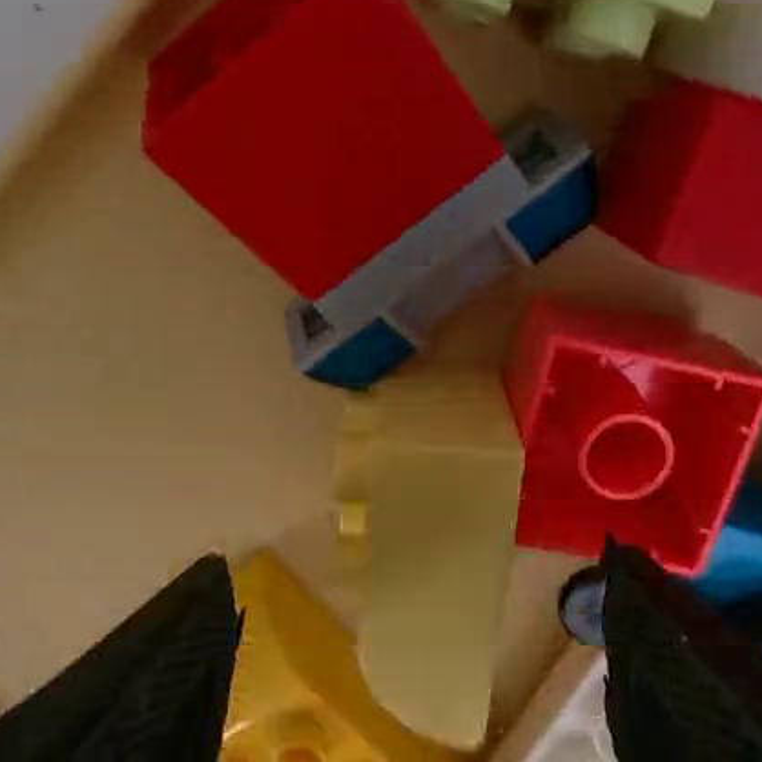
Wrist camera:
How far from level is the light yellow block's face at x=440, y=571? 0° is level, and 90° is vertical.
3 degrees.
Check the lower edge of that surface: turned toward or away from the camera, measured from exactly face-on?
Away from the camera.
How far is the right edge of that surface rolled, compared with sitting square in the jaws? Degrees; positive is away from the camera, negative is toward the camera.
-1
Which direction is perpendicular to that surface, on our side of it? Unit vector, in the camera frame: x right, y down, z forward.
[-0.07, 0.37, -0.93]
